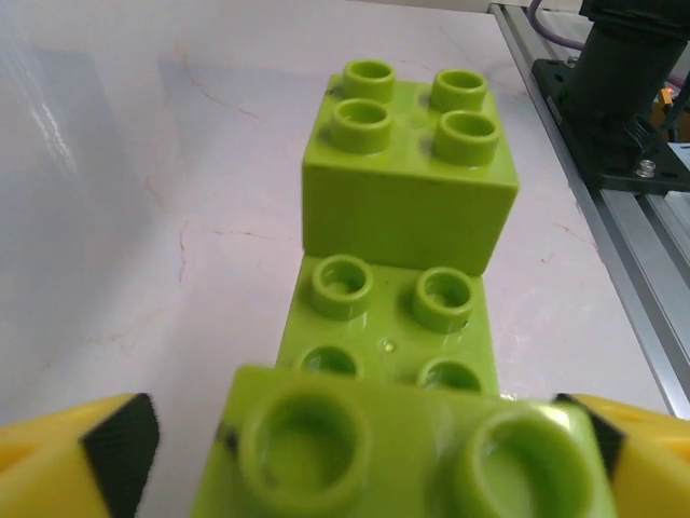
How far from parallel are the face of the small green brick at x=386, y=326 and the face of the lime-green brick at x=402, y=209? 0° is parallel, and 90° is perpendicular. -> 82°
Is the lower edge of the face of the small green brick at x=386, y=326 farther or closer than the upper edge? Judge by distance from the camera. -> closer
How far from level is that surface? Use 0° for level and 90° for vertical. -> 4°
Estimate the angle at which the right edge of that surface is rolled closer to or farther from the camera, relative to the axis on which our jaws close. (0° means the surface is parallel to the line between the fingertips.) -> 4° farther
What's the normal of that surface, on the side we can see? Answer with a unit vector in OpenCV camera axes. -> [0.05, -0.64, -0.77]
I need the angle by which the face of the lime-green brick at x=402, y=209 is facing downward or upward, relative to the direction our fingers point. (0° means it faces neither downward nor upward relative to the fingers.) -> 16° down
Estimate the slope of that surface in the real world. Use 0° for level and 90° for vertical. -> 86°
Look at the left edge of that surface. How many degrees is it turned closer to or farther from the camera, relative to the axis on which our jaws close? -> 7° farther
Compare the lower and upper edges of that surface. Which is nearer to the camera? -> upper
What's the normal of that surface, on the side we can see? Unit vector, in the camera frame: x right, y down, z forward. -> [-0.13, 0.67, -0.73]
